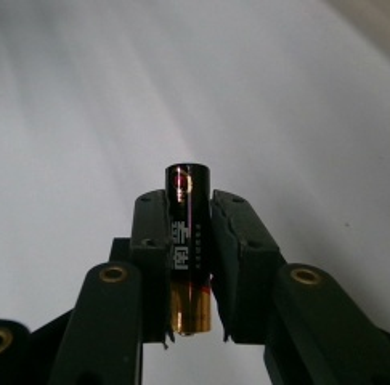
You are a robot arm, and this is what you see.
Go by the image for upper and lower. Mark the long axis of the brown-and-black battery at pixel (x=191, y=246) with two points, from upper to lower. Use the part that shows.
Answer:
(x=188, y=163) and (x=193, y=334)
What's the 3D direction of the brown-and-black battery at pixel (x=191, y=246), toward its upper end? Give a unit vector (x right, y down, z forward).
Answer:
x=-0.03, y=-0.96, z=0.27
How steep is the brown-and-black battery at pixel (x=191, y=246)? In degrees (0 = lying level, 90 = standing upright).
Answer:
7 degrees
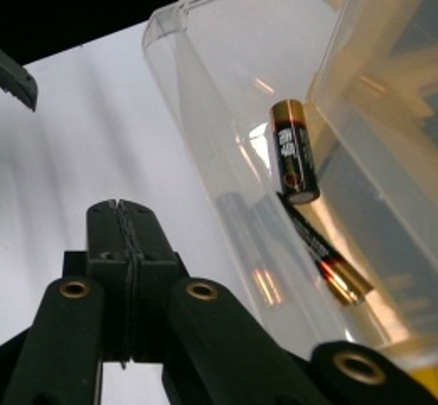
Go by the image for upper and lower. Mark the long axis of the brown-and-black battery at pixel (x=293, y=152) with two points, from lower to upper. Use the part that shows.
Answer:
(x=302, y=203) and (x=284, y=100)
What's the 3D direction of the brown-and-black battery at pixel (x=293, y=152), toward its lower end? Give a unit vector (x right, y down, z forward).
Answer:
x=0.06, y=0.89, z=-0.44
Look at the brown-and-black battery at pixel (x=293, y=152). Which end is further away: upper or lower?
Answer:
the upper end
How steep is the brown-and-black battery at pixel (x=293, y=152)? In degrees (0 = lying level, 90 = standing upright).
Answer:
1 degree
